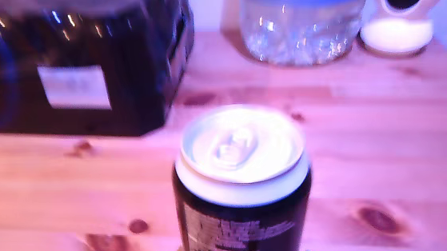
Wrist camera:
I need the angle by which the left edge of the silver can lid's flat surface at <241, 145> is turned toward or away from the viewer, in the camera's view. 0 degrees
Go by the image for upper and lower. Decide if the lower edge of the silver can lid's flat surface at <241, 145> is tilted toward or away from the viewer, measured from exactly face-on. toward
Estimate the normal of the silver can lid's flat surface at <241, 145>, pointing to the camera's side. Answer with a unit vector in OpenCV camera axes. [-0.04, -0.79, -0.61]
